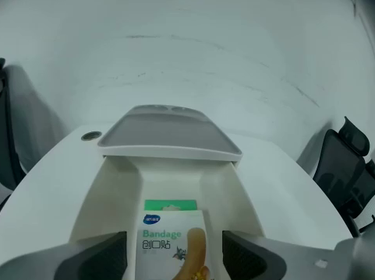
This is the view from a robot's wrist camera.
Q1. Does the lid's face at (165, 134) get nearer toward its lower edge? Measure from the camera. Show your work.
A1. Normal (right, down, forward): [0.17, -0.89, -0.41]
Result: Yes

